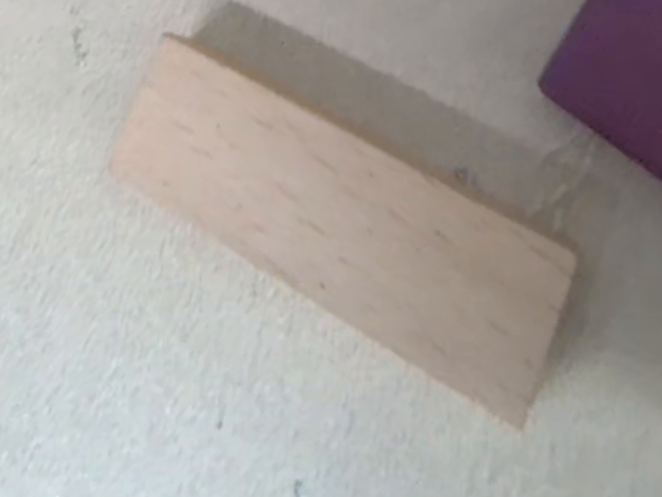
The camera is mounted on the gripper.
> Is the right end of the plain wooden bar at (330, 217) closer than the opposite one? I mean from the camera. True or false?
true
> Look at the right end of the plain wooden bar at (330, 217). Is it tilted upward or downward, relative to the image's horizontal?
down
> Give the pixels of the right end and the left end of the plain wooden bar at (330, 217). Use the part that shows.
(550, 355) and (136, 95)
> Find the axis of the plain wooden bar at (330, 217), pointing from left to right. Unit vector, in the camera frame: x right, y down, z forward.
[0.87, 0.47, -0.16]
